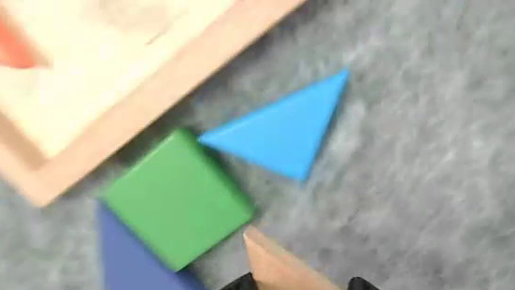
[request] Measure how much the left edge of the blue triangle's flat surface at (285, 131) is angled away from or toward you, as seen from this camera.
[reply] 5 deg away.
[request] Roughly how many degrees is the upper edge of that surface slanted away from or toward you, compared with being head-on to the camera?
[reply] 14 deg toward.
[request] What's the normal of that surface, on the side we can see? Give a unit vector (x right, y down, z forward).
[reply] [-0.15, 0.26, -0.95]
